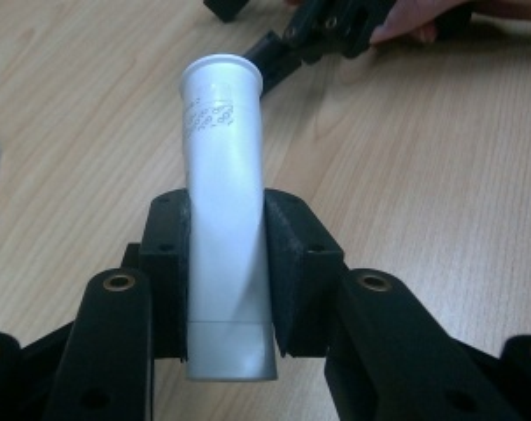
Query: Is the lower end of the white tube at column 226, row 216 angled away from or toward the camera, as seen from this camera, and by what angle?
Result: Toward the camera by 23°
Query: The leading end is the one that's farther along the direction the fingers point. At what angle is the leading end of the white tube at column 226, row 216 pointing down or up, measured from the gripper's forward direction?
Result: Up by 52°
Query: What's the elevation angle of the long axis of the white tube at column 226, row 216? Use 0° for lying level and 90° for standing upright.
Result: 12°
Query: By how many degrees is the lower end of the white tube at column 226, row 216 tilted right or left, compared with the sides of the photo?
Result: Right by 3°
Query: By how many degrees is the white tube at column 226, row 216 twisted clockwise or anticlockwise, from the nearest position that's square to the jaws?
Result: Anticlockwise by 2°
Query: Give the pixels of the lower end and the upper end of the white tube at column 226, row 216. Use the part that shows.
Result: column 236, row 380 and column 216, row 54
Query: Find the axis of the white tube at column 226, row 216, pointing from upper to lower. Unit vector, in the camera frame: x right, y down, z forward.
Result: [0.09, 0.94, -0.34]
